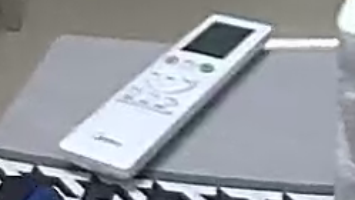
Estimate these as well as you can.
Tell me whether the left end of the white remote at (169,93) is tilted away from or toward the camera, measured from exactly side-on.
toward
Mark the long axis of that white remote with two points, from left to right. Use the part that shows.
(80,174) and (259,12)
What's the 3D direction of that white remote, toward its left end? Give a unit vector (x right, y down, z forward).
[-0.51, 0.47, -0.72]
